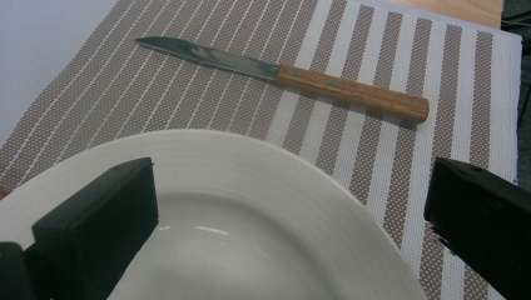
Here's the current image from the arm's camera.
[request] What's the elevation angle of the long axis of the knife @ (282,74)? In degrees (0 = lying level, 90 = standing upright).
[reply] 5°
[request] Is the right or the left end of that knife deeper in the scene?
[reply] left
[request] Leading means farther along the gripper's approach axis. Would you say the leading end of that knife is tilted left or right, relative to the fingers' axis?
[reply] left
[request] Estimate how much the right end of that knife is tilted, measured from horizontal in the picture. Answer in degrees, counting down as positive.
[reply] 15
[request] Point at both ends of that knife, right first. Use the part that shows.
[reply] (428,112) and (136,37)
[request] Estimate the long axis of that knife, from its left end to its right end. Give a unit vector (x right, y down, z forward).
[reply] (0.93, 0.30, -0.19)
